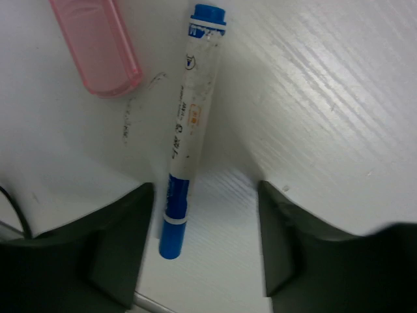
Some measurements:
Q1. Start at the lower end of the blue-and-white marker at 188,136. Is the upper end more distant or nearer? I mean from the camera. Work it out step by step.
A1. Ends: upper 212,6; lower 167,258
Axis, lower to upper (right, down, forward): (0.20, -0.88, -0.42)
Result: Nearer

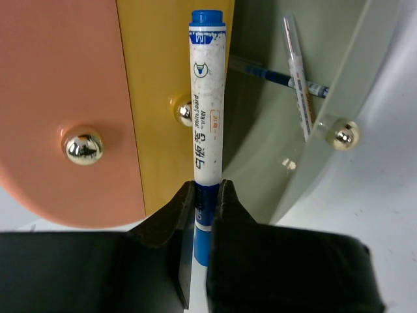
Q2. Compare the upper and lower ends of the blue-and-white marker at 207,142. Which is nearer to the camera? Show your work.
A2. Ends: lower 204,265; upper 211,10
Axis, upper to lower (right, down, forward): (-0.03, 0.87, 0.50)
Result: The upper end

